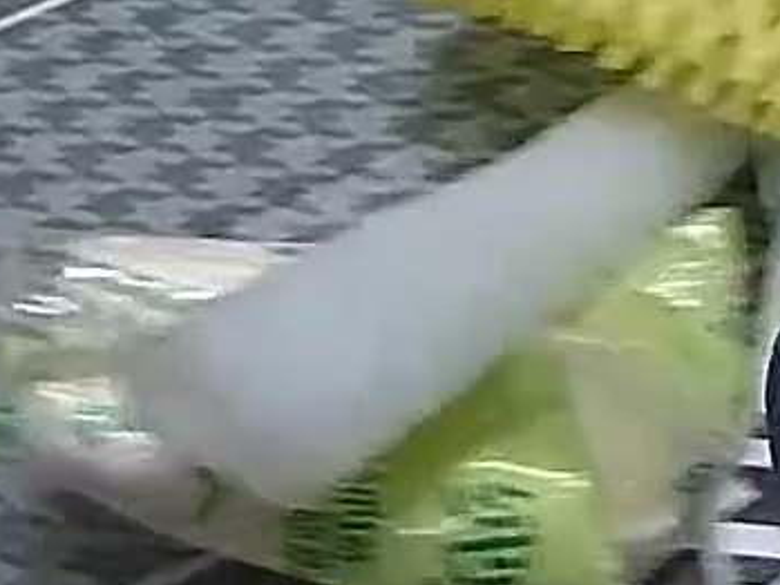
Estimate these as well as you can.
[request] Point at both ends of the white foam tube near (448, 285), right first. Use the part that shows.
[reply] (718, 94) and (168, 462)
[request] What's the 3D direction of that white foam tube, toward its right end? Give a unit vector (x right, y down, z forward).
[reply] (0.63, -0.40, 0.66)
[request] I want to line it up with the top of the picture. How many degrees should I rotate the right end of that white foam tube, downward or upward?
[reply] turn it 34 deg down
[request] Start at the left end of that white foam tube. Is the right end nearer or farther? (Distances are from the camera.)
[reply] farther
